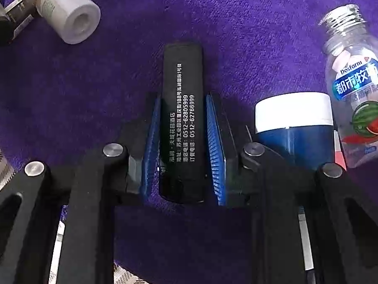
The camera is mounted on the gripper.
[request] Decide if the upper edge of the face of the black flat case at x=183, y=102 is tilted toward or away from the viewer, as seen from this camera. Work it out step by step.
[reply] Normal (right, down, forward): (-0.08, -0.09, -0.99)
Result: away from the viewer
